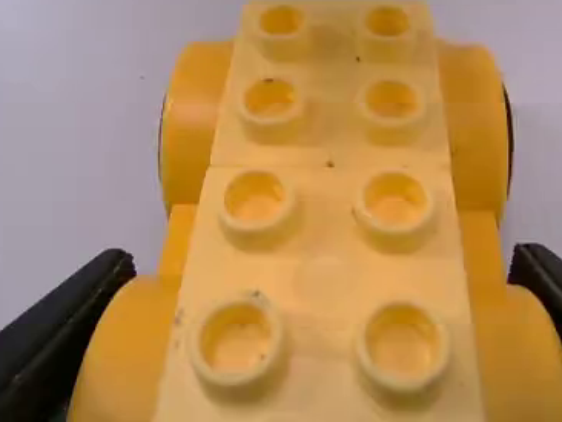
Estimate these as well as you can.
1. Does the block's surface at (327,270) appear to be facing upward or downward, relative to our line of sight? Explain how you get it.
Normal (right, down, forward): x=-0.07, y=-0.57, z=-0.82
Result: up
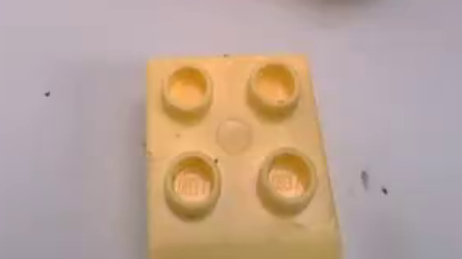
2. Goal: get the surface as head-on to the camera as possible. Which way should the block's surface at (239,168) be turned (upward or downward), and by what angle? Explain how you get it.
Normal (right, down, forward): x=0.10, y=-0.29, z=-0.95
Result: turn it down by 14°
